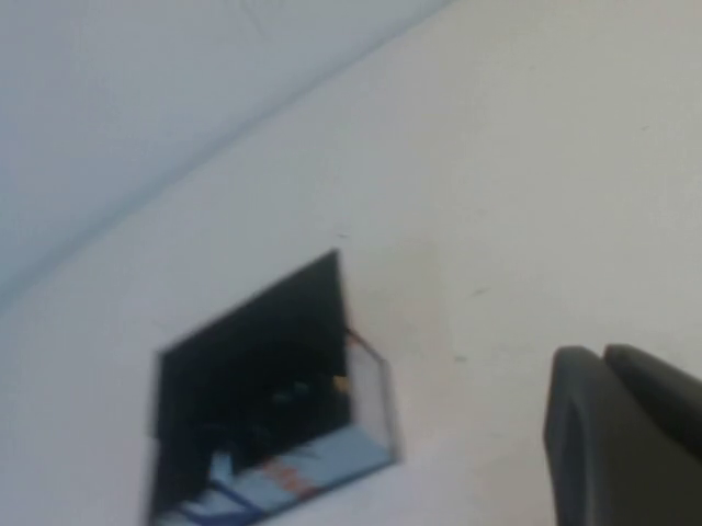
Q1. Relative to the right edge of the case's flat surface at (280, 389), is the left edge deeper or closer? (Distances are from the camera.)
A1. Deeper

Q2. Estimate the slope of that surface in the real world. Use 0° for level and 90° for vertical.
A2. 8°

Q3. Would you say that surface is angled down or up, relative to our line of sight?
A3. Up

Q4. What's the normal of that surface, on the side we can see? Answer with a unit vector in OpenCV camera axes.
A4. [-0.61, -0.51, -0.60]

